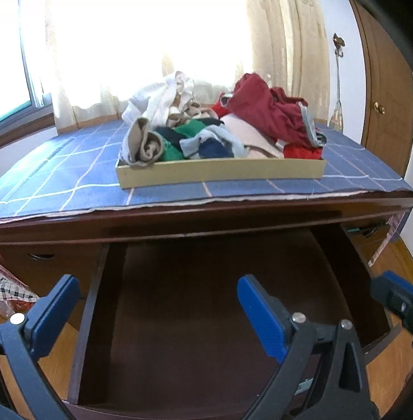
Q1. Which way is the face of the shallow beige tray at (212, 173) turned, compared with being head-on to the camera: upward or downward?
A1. downward

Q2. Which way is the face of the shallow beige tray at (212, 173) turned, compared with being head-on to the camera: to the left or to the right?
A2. to the right

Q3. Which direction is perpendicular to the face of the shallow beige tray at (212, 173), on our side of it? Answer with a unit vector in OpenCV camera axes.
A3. (0.16, 0.66, -0.73)

